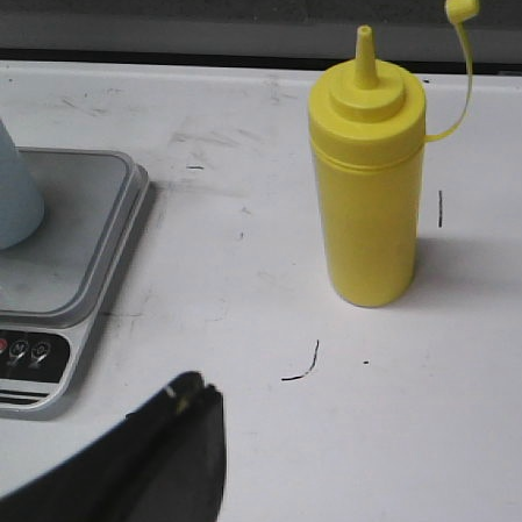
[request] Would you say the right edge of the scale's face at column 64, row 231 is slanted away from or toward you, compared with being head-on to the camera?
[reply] Toward.
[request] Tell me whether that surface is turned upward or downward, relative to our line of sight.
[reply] Up.
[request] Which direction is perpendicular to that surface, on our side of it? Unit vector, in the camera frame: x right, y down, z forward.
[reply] x=-0.14, y=-0.51, z=-0.85
